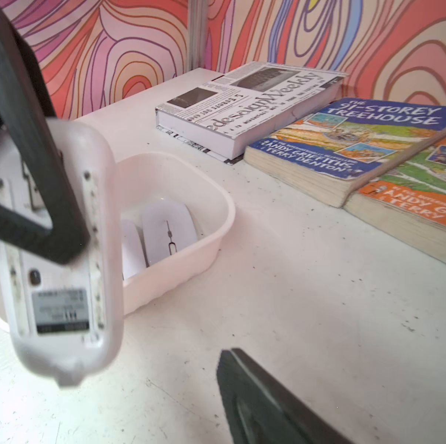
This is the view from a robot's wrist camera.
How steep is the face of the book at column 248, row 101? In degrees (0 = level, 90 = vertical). 1°
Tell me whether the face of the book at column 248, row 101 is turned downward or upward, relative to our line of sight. up
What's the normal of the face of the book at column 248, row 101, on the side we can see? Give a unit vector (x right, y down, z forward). (0.09, -0.72, -0.69)
